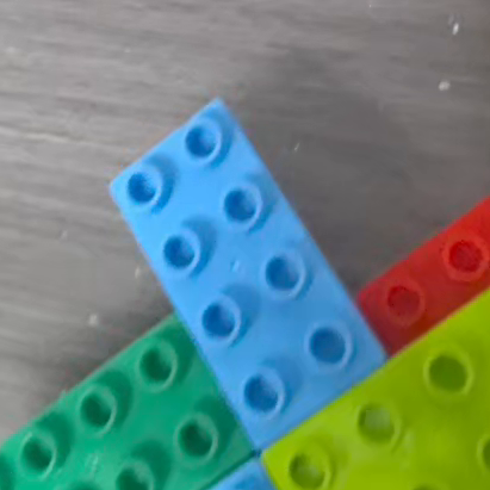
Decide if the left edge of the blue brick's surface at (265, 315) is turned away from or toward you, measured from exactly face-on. away
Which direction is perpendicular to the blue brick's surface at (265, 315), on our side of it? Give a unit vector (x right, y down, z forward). [-0.18, -0.17, -0.97]
